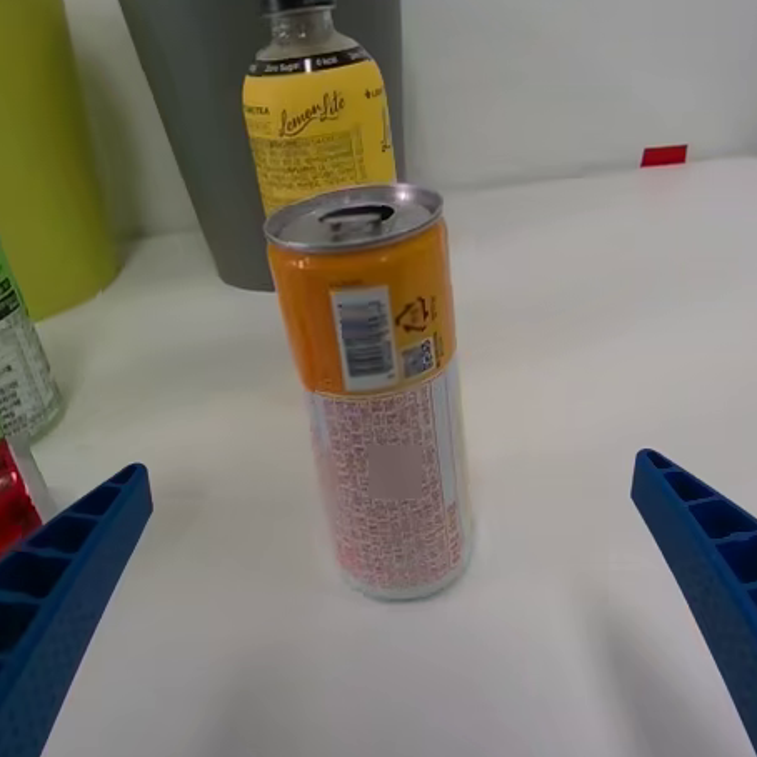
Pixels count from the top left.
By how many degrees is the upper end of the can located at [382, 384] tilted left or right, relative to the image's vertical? 8 deg left
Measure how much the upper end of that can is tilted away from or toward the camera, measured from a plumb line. 0 deg
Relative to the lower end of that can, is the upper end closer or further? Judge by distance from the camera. Closer
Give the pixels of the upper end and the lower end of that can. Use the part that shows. [355, 187] and [412, 598]
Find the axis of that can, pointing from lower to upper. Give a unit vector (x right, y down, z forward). x=-0.12, y=-0.83, z=-0.54
